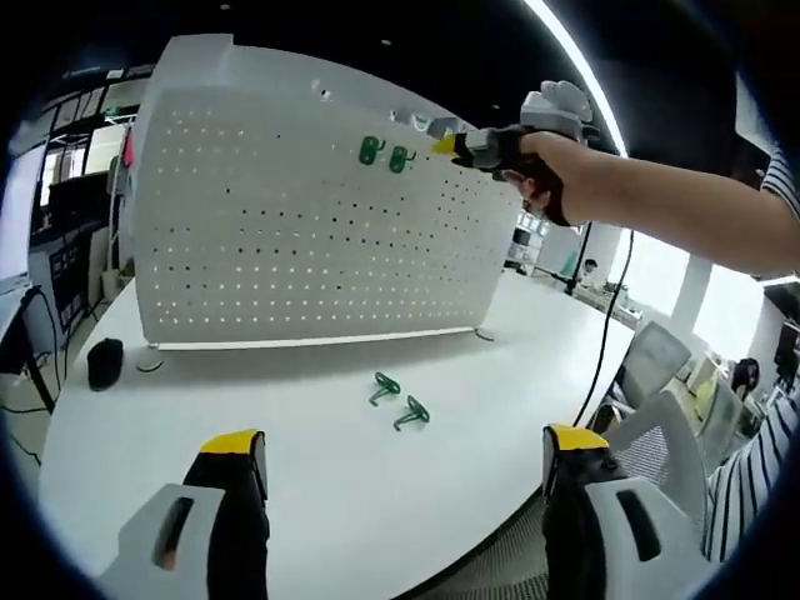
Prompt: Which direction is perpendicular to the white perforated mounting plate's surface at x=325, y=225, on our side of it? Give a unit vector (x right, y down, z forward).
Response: [0.51, 0.41, -0.76]

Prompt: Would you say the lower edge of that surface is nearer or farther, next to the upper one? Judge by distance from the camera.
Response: Farther.

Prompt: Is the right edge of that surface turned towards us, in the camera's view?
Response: Nope.

